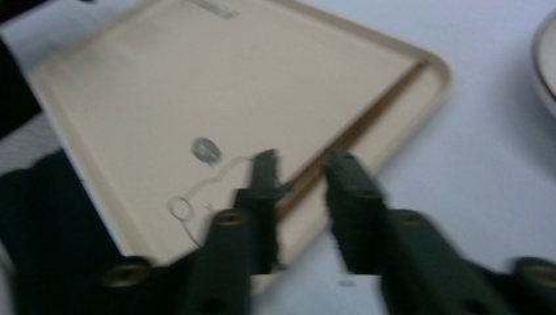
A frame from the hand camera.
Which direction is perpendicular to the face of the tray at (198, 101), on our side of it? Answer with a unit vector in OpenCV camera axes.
(-0.19, -0.52, -0.83)
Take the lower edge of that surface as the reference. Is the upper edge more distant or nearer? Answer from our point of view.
more distant
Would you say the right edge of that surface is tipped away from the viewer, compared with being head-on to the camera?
no
